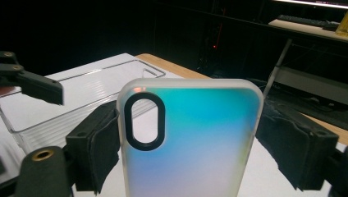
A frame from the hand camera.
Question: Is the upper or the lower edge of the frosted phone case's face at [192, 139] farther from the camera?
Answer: Lower.

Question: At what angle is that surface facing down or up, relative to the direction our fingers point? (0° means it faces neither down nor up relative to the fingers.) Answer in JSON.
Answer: {"direction": "down", "degrees": 4}

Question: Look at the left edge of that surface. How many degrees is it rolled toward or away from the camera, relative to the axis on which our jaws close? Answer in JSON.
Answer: {"direction": "toward", "degrees": 3}

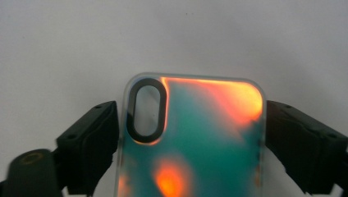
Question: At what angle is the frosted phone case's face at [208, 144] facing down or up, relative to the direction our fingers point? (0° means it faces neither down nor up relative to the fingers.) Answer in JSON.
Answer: {"direction": "up", "degrees": 23}

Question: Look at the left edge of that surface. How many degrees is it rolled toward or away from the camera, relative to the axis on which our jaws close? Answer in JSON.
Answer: {"direction": "away", "degrees": 2}

